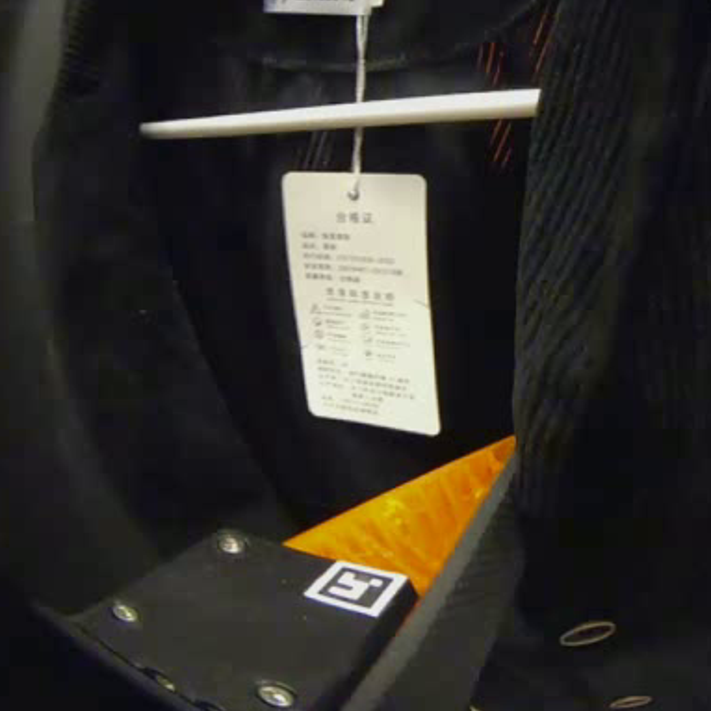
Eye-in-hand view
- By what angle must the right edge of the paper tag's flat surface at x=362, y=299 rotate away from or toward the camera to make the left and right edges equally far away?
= Turn it 30° away from the camera.
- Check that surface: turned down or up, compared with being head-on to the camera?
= Down.
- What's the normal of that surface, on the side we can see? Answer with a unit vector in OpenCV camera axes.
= [-0.48, 0.40, -0.78]
